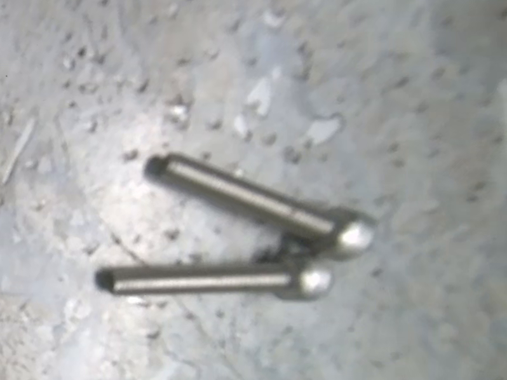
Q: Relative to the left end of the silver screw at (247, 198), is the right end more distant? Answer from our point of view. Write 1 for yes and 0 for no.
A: 1
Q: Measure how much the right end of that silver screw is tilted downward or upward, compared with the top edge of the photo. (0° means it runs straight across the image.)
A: 21° down.
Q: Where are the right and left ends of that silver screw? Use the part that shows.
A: (369, 246) and (150, 159)
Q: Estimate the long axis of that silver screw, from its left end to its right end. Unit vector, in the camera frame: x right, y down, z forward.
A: [0.76, 0.40, 0.51]
